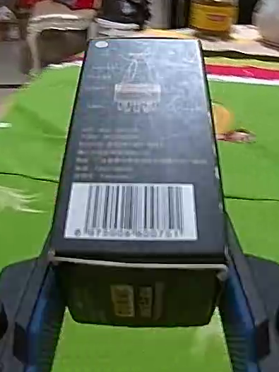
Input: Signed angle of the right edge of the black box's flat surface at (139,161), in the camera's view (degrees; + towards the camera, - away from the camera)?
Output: 0
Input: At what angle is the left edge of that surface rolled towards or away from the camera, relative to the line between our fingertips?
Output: 1 degree away from the camera.
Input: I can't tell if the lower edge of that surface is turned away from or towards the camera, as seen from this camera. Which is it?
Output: Towards the camera.
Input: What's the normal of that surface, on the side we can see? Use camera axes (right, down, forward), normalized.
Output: [0.00, -0.63, -0.78]
